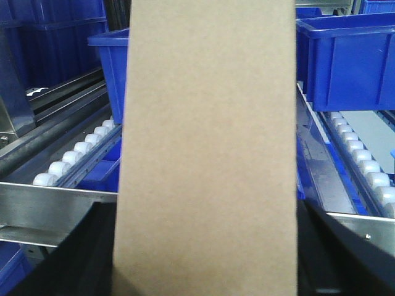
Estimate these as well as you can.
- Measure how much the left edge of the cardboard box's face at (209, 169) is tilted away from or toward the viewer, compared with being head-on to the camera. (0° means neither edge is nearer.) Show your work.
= Normal (right, down, forward): x=-0.06, y=-0.03, z=-1.00
Result: 1 deg away.
